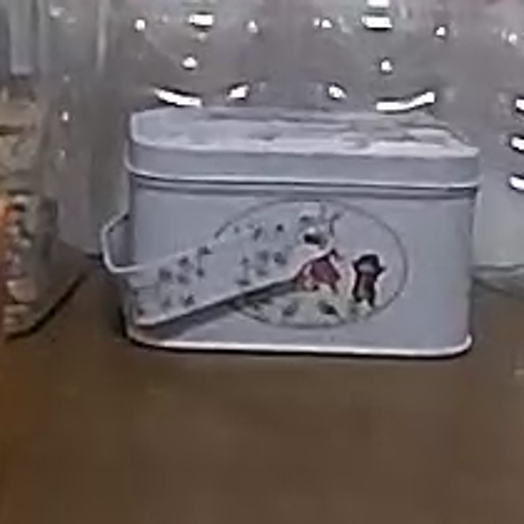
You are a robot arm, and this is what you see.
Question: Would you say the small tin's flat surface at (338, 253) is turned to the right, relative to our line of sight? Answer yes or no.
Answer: yes

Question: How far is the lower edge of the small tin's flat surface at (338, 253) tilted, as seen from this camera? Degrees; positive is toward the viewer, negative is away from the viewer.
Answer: -9

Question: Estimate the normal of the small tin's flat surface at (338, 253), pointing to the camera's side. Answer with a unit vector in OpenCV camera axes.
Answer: (0.11, 0.17, -0.98)

